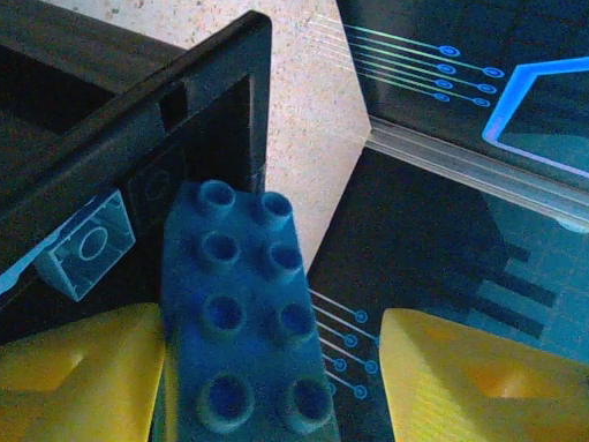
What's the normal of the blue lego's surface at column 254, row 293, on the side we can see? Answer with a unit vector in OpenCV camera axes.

x=0.27, y=-0.62, z=-0.74

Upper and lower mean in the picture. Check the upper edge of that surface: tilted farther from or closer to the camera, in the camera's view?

Farther

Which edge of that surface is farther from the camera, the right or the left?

Right

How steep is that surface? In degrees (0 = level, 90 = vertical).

80°

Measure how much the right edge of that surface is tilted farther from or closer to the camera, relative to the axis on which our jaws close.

Farther by 14°

